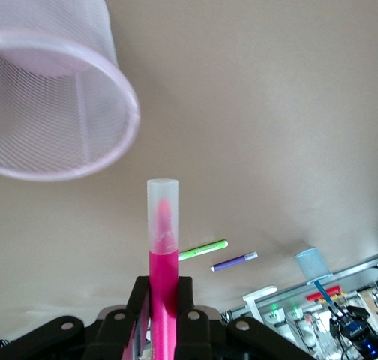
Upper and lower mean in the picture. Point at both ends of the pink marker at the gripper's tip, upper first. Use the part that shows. (x=164, y=179) and (x=163, y=359)
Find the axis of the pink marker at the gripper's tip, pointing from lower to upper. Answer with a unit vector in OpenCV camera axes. [0.01, -1.00, -0.04]
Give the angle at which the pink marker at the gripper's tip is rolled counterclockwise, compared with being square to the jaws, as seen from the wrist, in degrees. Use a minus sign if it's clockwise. -2
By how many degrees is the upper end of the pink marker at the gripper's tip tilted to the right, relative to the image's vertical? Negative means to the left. 0
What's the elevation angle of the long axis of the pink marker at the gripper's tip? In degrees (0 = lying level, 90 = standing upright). 52°
